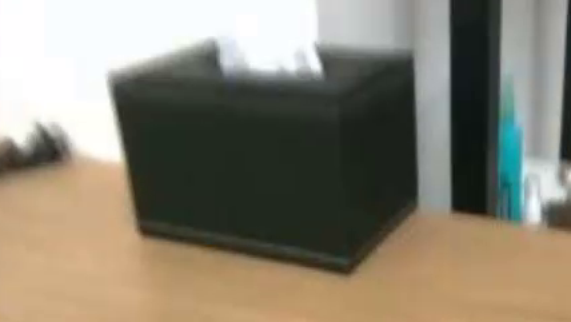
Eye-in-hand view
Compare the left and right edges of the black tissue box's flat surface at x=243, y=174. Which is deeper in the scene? The left edge
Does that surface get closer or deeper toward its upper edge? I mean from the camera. Closer
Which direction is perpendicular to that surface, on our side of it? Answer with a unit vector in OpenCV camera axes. x=-0.52, y=0.29, z=-0.81
